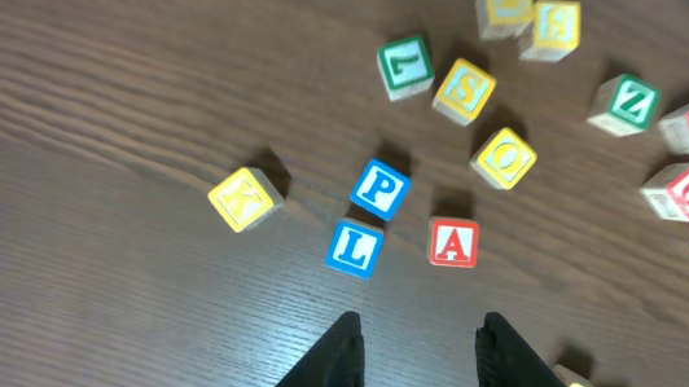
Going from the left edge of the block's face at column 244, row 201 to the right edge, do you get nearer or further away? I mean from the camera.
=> nearer
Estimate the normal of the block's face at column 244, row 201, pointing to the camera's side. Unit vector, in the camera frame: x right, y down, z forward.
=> [-0.09, 0.01, -1.00]
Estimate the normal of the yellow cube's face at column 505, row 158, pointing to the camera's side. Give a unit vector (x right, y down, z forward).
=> [-0.13, 0.04, -0.99]
